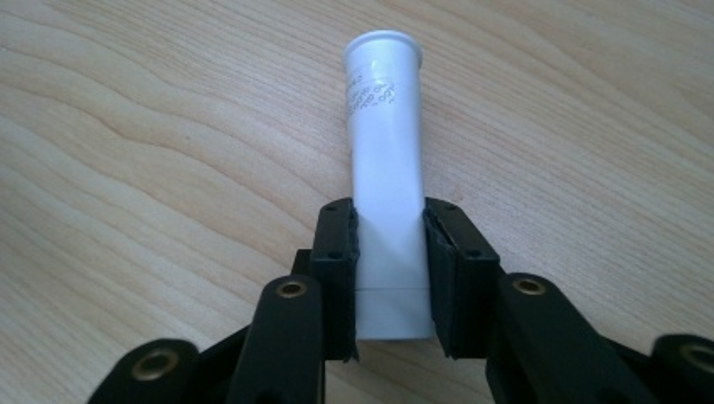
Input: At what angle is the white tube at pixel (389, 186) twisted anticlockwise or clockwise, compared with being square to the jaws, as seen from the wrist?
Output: 1° anticlockwise
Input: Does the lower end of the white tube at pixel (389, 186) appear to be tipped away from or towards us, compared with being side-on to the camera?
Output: towards us
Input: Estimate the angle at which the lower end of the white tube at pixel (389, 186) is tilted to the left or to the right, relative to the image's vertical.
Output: 2° to the right
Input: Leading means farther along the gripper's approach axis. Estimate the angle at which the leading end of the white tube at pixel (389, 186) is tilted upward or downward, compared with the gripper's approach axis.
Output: 59° upward
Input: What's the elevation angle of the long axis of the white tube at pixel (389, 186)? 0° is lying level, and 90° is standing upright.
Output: 7°
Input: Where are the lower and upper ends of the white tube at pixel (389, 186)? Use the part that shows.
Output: (394, 338) and (383, 30)
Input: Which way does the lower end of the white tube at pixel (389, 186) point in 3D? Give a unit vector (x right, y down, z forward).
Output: x=0.01, y=0.97, z=-0.23
